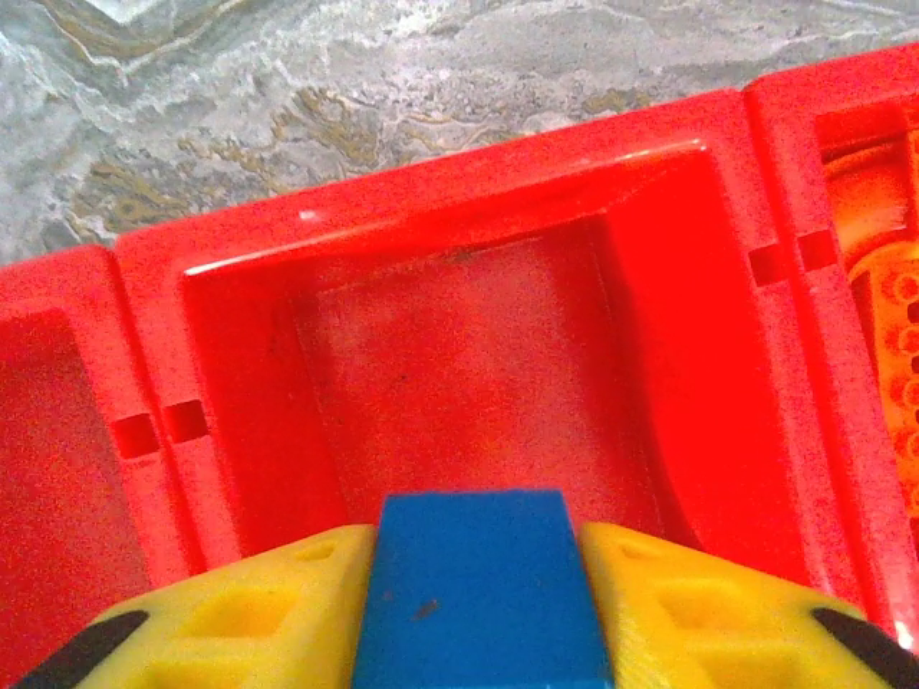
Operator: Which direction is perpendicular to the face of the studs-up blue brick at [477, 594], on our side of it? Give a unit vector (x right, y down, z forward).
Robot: x=-0.05, y=-0.91, z=-0.42
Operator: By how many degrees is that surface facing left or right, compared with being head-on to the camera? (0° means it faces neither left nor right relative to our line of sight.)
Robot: 3 degrees left
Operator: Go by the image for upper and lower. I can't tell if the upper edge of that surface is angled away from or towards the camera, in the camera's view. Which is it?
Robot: away
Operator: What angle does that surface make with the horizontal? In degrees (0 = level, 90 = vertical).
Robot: 65 degrees
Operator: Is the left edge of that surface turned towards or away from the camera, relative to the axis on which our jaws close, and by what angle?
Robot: 2 degrees away
